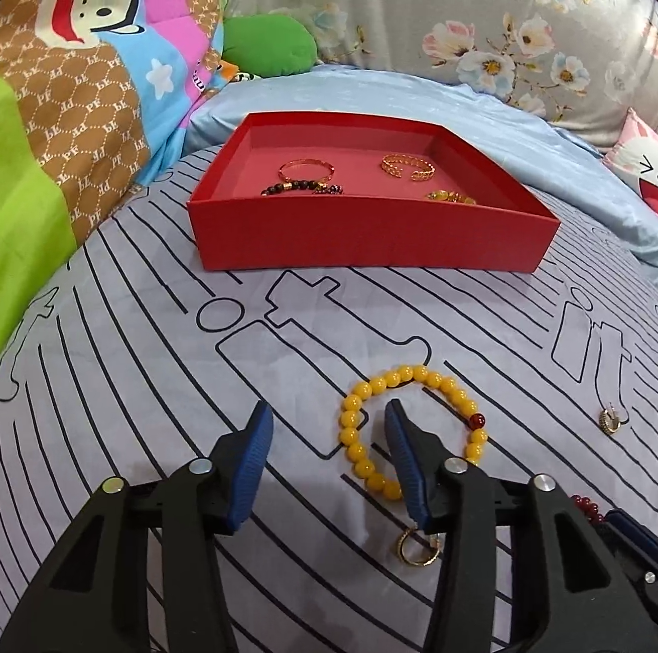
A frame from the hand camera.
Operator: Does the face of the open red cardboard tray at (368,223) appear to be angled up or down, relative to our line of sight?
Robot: down
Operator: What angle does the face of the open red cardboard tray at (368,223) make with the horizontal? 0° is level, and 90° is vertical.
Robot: 88°
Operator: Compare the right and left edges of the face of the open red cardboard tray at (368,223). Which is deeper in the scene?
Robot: the right edge
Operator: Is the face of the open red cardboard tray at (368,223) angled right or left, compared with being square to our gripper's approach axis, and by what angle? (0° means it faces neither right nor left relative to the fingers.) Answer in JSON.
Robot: {"direction": "right", "degrees": 5}
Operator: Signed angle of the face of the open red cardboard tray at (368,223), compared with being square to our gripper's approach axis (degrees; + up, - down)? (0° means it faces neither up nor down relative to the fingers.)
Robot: -38
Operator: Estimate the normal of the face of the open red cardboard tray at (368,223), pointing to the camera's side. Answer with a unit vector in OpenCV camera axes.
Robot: x=0.08, y=0.80, z=-0.60
